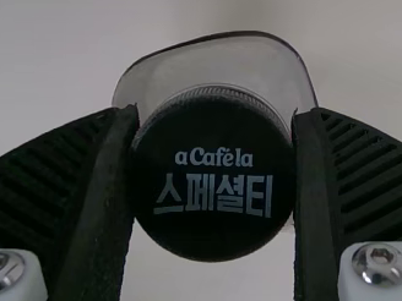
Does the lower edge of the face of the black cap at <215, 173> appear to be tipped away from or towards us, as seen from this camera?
away
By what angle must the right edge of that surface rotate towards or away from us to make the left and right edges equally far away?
turn it away from us by 6°
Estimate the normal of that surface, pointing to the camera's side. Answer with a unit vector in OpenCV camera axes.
(-0.13, 0.15, -0.98)
